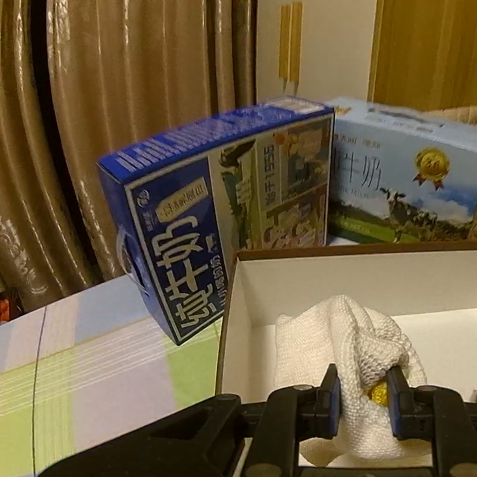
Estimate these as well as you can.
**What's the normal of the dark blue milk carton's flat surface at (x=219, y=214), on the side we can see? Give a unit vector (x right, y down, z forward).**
(0.58, 0.40, -0.71)

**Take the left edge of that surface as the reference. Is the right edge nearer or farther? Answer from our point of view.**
Farther.

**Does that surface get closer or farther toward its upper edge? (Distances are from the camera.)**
Closer.

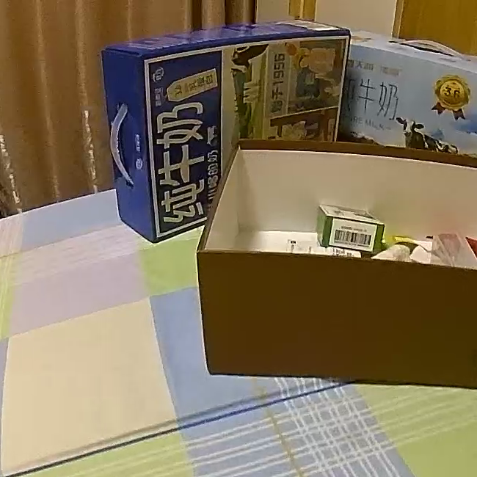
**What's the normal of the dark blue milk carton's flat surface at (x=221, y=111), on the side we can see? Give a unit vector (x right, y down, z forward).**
(0.59, 0.41, -0.70)

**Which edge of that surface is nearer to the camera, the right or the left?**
The left edge.

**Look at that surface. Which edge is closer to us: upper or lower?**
The upper edge.

